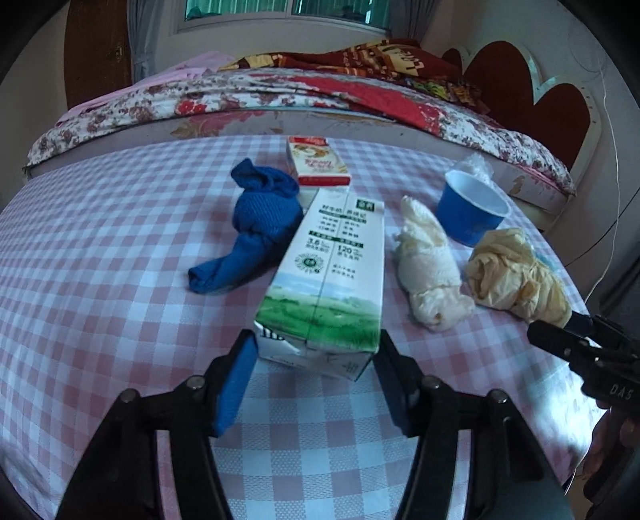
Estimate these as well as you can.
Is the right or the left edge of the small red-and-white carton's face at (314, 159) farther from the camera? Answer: Right.
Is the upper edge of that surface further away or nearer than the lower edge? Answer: Further away.
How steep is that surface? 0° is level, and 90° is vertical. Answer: 3°.
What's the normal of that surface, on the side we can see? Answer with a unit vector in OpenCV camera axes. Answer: (0.17, -0.69, -0.71)
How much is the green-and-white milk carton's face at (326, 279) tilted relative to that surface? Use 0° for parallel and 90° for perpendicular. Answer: 4°.
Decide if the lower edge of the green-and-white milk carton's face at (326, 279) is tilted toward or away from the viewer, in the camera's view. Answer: Toward.
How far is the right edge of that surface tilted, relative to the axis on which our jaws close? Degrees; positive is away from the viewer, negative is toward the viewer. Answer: 3
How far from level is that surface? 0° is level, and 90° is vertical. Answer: 2°.
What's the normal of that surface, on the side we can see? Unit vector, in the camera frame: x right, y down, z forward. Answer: (0.09, -0.69, -0.72)
